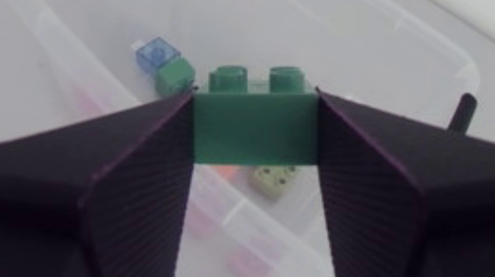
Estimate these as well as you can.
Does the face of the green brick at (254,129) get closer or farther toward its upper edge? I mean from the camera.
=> Closer
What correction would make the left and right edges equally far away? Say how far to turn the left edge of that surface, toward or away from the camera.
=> Turn it toward the camera by 2 degrees
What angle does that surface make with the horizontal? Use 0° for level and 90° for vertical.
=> 51 degrees
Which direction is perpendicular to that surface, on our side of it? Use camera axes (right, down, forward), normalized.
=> (-0.06, 0.33, -0.94)
